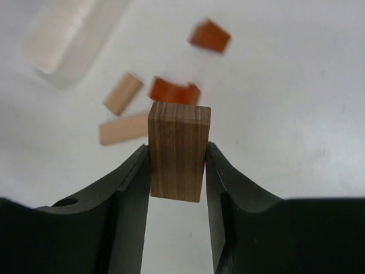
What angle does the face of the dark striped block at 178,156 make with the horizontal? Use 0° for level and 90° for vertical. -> 48°.
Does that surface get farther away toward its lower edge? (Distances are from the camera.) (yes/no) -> Yes.
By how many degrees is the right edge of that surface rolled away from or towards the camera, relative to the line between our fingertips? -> Towards the camera by 4°.
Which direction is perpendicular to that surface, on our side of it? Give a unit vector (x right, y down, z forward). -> (-0.08, 0.63, -0.77)
